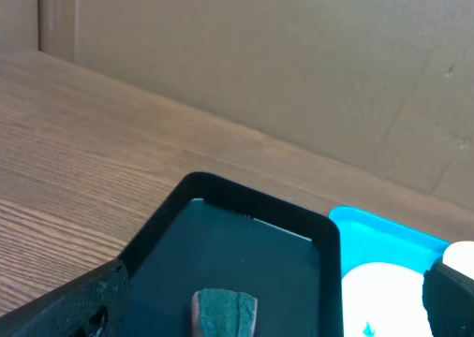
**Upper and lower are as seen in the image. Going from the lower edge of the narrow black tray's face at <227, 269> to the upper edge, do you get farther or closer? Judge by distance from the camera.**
farther

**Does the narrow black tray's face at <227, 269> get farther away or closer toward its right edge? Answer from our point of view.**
farther away

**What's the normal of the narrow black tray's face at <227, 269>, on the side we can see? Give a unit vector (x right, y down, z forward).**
x=0.25, y=-0.82, z=-0.52

